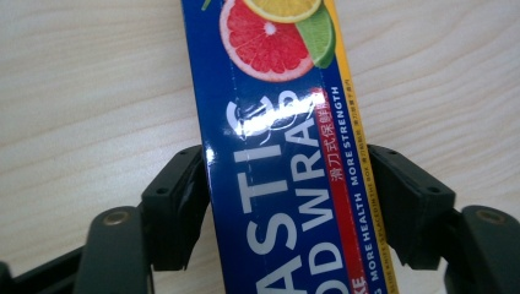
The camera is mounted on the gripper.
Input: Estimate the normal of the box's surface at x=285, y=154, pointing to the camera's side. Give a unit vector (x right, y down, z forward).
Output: [0.13, -0.17, -0.98]
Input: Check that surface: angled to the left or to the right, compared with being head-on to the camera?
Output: Right.
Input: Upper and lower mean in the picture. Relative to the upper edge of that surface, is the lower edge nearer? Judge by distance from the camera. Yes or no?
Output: Yes.
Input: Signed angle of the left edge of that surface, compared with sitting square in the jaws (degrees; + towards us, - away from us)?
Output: 8
